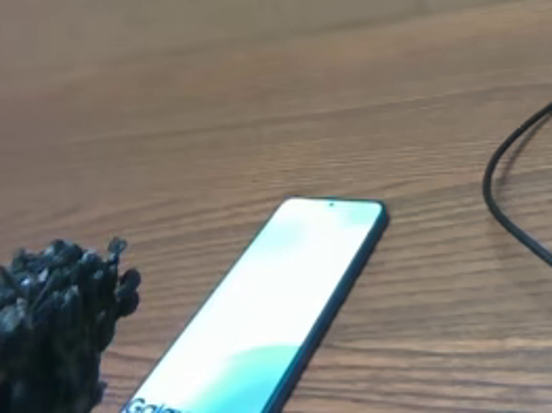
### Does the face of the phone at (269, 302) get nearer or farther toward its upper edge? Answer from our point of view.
farther

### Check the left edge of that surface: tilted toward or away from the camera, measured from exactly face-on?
away from the camera

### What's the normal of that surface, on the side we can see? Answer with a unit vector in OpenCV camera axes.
[-0.36, -0.76, -0.54]

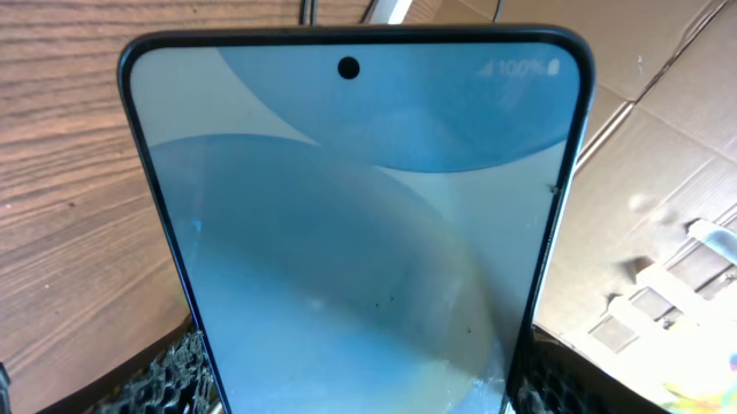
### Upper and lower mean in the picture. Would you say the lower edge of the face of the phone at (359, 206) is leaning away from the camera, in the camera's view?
yes

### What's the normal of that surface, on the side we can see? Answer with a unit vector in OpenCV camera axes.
[-0.04, 0.45, -0.89]

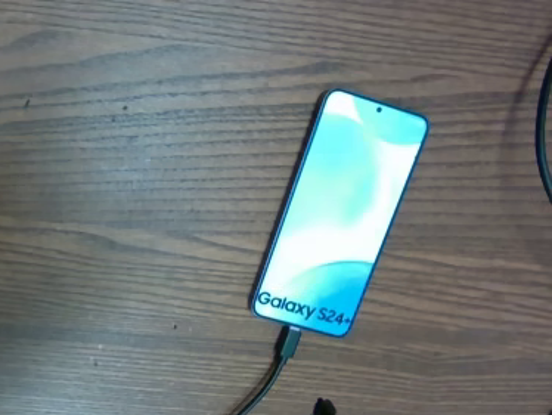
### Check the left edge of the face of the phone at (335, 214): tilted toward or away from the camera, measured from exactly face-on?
toward the camera

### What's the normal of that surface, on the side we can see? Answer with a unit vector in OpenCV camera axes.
[0.41, 0.07, -0.91]

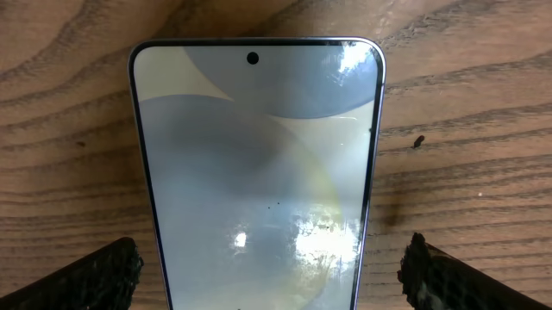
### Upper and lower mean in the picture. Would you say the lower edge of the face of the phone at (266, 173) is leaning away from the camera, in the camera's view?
yes

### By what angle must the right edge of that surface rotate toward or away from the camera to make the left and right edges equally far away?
turn it 5 deg away from the camera

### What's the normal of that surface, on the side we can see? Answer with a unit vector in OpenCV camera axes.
[-0.05, 0.33, -0.94]

